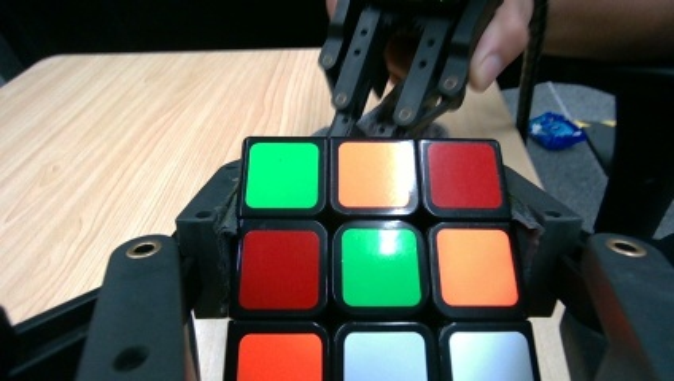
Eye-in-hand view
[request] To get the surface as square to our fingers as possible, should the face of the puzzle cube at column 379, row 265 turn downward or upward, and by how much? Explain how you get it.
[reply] Normal (right, down, forward): [-0.03, -0.30, -0.95]
Fingers: [0.00, -0.32, 0.95]
Result: turn it 36 degrees down
